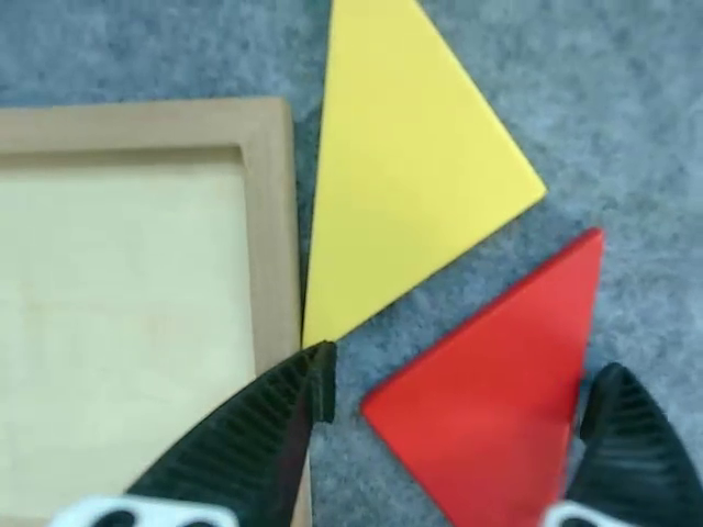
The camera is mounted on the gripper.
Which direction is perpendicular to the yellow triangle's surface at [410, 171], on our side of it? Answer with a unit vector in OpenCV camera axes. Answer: x=-0.15, y=0.17, z=-0.97
